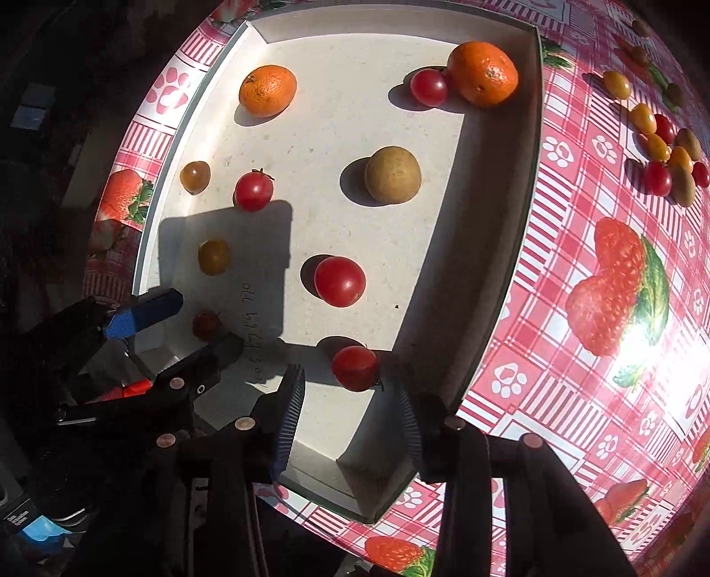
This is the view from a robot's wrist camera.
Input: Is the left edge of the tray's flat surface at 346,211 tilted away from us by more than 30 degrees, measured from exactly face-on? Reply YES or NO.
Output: NO
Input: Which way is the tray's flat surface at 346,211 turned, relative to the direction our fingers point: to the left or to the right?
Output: To the left
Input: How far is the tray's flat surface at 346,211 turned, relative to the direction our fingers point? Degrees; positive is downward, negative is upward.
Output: -11
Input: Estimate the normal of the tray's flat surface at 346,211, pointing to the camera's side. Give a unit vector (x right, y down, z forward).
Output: x=-0.28, y=0.01, z=-0.96
